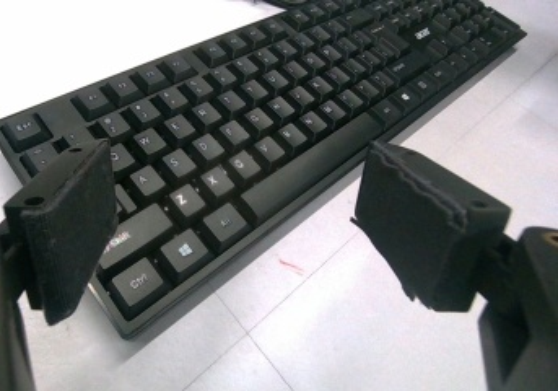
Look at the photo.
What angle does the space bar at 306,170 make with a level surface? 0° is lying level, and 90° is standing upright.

0°.

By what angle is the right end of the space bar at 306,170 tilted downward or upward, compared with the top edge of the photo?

35° upward.

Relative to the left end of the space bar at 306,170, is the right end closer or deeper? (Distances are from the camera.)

Deeper.

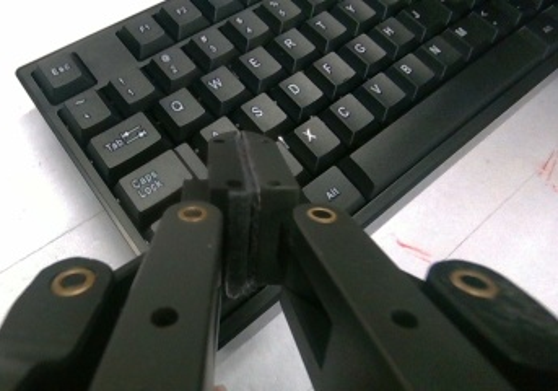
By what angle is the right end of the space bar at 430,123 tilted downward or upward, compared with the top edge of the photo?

38° upward.

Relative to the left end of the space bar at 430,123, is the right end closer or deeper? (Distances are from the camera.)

Deeper.

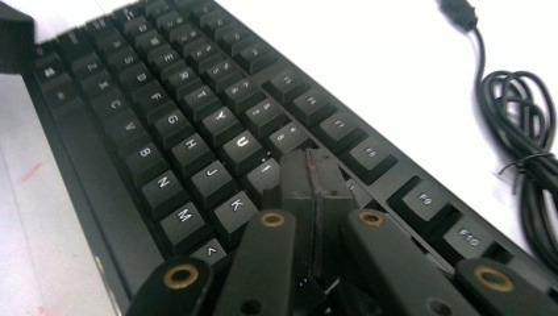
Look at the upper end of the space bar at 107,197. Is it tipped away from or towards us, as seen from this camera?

Away from us.

